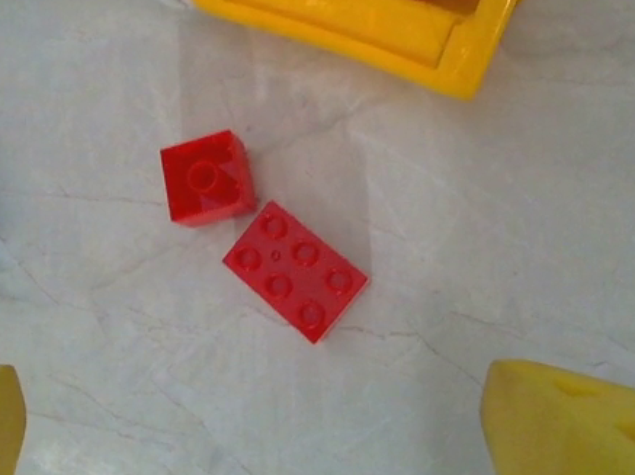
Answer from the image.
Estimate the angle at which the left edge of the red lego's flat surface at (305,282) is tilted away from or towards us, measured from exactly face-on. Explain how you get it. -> Normal (right, down, forward): x=-0.11, y=-0.13, z=-0.99
Result: 8 degrees away from us.
